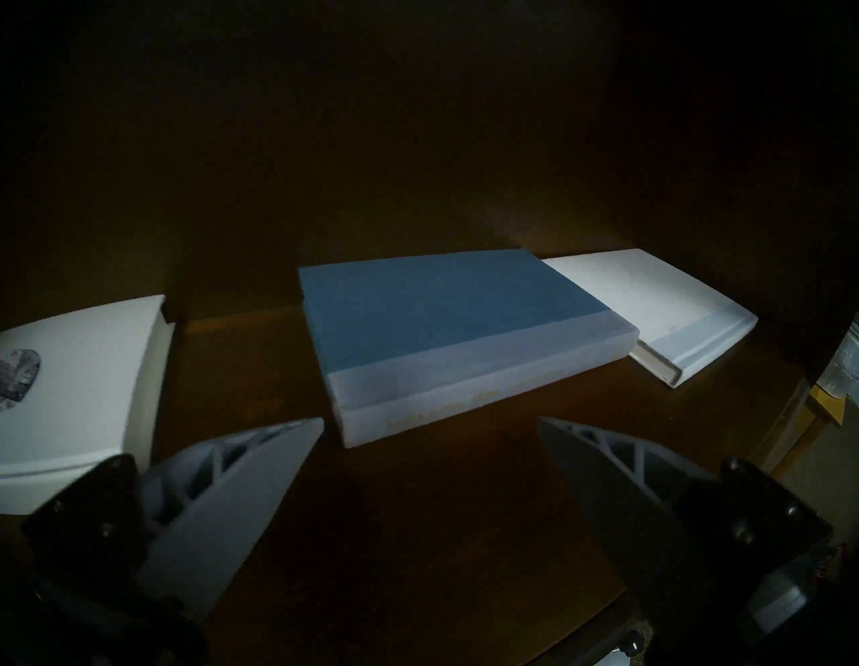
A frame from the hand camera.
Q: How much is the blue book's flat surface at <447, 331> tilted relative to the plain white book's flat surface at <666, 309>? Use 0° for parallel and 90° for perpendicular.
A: 1°.
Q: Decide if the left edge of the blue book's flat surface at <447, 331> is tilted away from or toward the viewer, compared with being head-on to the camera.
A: Toward the viewer.
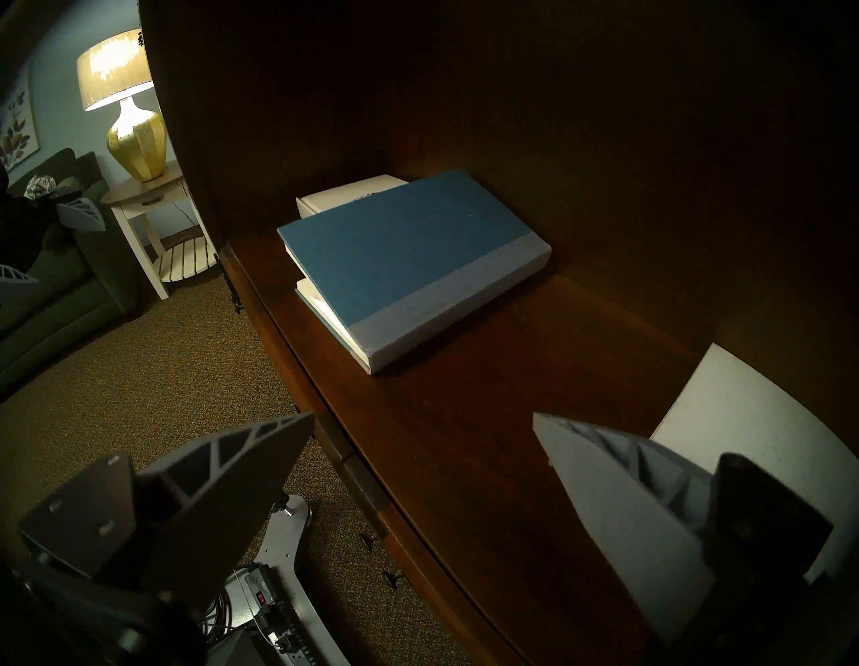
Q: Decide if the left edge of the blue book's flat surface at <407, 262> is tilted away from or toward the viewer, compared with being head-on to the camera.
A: Toward the viewer.
